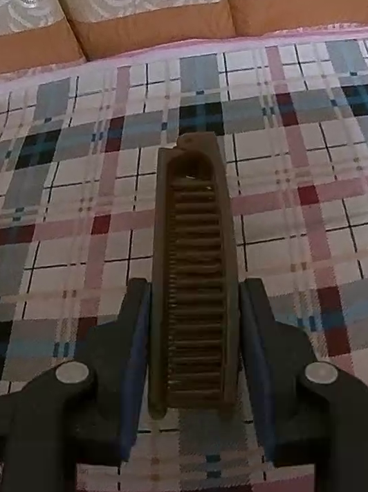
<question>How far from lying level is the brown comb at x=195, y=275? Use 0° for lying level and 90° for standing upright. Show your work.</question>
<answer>Ends: upper x=188, y=132; lower x=201, y=417
Axis, lower to upper (right, down, forward): x=-0.03, y=-0.88, z=0.48
Up: x=-0.15, y=-0.53, z=-0.83
Result: 4°</answer>
